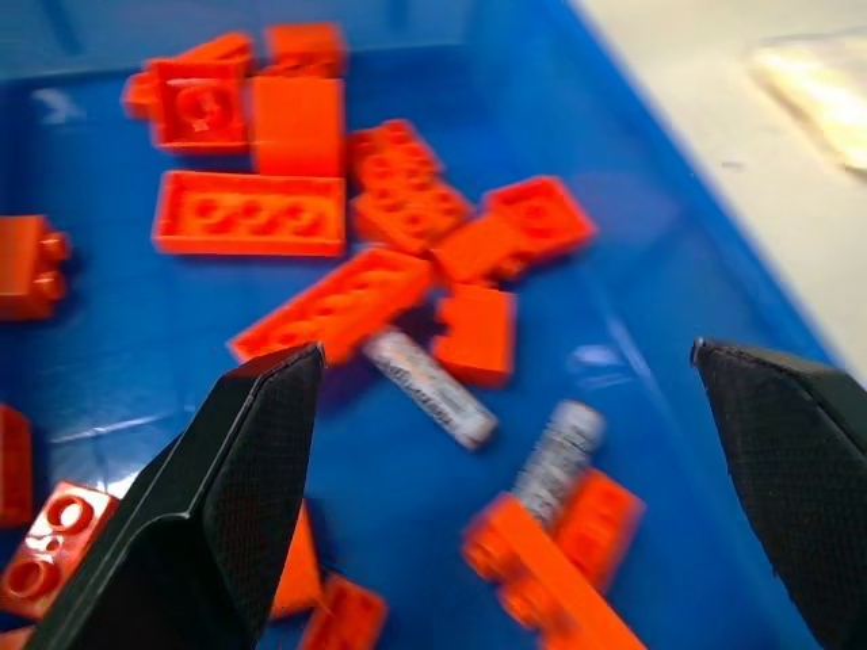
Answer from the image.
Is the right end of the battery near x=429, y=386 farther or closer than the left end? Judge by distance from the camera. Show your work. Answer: Ends: right x=485, y=441; left x=375, y=332
Axis, left to right (right, down, forward): (0.71, 0.67, -0.22)
Result: closer
